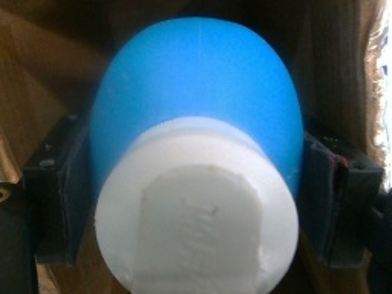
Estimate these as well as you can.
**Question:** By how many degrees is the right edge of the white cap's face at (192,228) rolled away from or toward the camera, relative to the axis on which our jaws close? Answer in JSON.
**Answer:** {"direction": "toward", "degrees": 5}

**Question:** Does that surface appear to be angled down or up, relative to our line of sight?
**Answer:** down

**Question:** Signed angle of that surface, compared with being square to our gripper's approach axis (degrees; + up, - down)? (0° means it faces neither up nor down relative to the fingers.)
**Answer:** 8

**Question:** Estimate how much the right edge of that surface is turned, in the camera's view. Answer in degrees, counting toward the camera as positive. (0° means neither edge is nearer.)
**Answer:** -1

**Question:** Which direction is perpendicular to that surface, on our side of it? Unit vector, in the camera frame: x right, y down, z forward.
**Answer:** (0.03, 0.26, -0.96)

